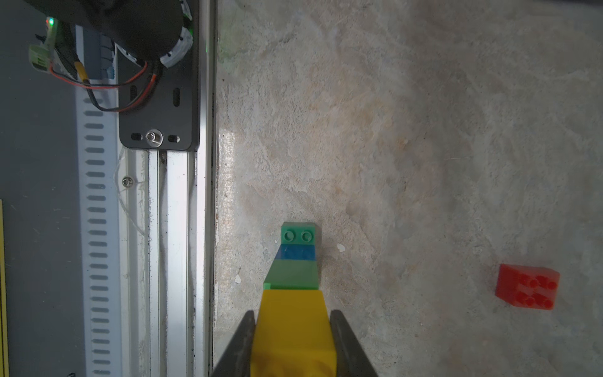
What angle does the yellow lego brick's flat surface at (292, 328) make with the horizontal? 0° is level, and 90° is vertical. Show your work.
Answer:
Normal (right, down, forward): x=-0.02, y=-0.99, z=-0.13
Up: x=0.01, y=0.05, z=-1.00
Result: 86°
